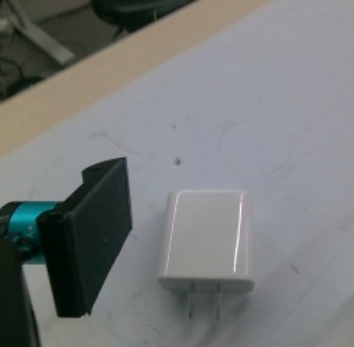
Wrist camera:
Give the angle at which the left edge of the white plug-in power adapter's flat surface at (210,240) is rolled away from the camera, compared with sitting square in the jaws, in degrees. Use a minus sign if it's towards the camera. 4
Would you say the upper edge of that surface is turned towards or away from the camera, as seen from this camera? Away.
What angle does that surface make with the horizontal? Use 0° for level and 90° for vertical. 3°.
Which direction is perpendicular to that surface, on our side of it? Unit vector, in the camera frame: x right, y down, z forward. (-0.17, -0.60, -0.78)
